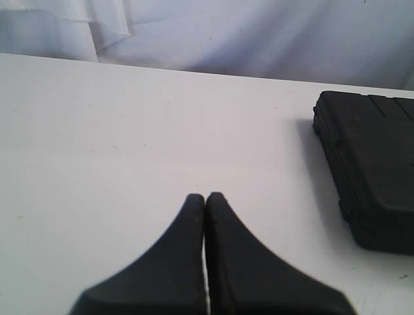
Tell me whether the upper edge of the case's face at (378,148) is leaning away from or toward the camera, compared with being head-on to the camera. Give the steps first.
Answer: Normal (right, down, forward): (0.06, -0.80, -0.60)
Result: away from the camera
